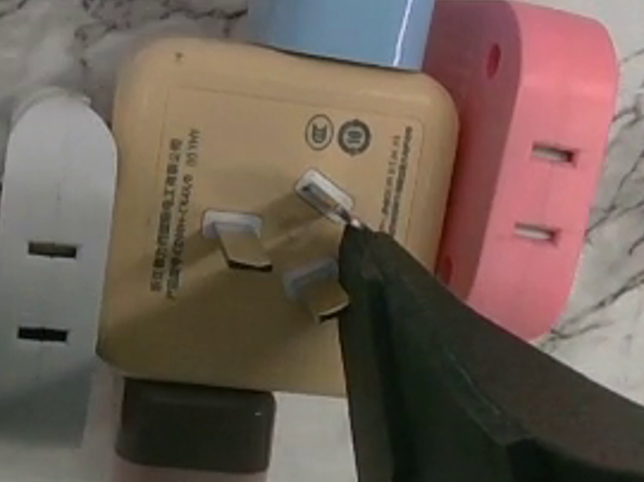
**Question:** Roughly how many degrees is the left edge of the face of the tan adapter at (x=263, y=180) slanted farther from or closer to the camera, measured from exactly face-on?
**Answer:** 10° closer.

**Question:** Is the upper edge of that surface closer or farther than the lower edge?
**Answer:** Closer.

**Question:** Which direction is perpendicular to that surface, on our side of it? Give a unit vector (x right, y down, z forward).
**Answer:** x=0.23, y=0.22, z=-0.95

